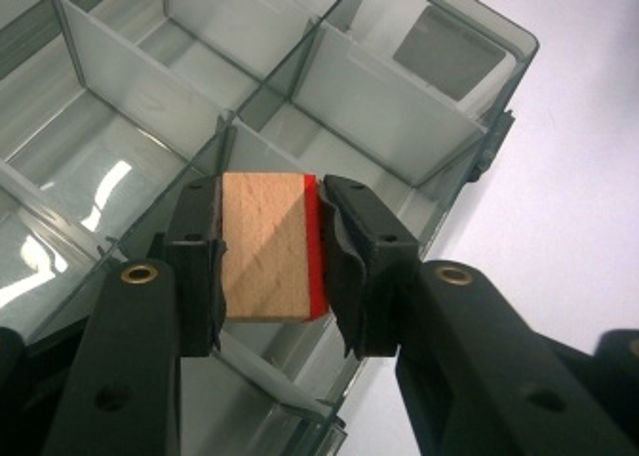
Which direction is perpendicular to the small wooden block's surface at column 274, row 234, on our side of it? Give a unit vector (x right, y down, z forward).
[0.23, 0.07, -0.97]
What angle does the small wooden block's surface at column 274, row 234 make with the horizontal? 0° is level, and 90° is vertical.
24 deg
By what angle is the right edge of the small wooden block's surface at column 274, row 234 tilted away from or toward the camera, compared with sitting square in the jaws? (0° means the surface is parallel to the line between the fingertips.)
away by 3 deg
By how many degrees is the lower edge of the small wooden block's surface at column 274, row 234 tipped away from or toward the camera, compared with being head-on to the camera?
away by 5 deg
